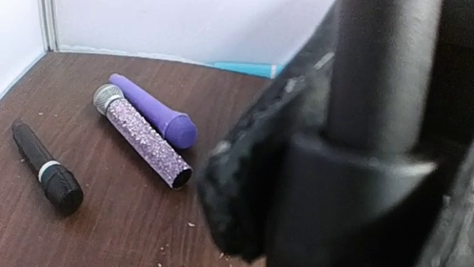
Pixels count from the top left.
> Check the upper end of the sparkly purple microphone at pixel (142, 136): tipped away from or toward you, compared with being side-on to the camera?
away
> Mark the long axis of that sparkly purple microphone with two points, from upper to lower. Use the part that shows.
(99, 88) and (185, 182)
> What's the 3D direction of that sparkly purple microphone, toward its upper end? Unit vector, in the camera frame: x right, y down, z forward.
(-0.67, -0.58, 0.47)
